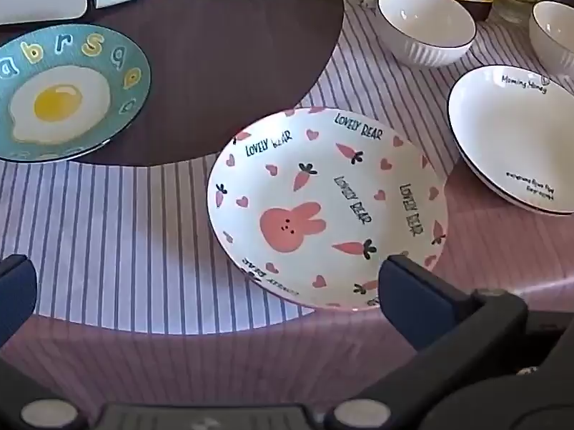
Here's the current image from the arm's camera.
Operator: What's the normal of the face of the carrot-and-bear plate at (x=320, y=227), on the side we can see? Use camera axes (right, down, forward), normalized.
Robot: [0.11, -0.55, -0.83]
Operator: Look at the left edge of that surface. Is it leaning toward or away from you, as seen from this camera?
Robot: Toward.
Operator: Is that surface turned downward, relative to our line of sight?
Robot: No.
